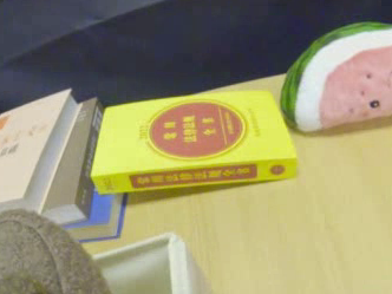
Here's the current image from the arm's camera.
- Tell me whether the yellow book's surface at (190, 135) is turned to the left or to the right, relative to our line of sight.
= Left
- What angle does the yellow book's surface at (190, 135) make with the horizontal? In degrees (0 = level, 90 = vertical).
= 8°
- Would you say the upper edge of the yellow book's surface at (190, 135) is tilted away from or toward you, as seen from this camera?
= Away
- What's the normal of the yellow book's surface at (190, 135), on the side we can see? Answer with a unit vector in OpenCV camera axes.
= [-0.11, -0.75, -0.65]
